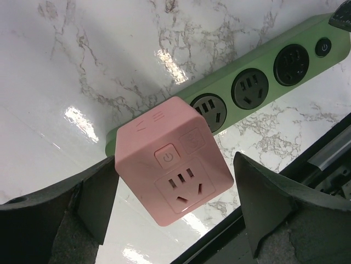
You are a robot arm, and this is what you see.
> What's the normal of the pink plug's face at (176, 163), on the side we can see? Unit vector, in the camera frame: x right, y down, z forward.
x=0.21, y=0.31, z=-0.93
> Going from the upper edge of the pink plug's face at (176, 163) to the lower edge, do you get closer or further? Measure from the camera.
Further
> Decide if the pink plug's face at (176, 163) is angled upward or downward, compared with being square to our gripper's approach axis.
Upward
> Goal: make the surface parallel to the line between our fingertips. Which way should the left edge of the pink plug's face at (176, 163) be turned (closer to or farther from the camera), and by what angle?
Turn it 13° farther from the camera
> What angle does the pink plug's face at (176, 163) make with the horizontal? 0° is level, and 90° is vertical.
1°
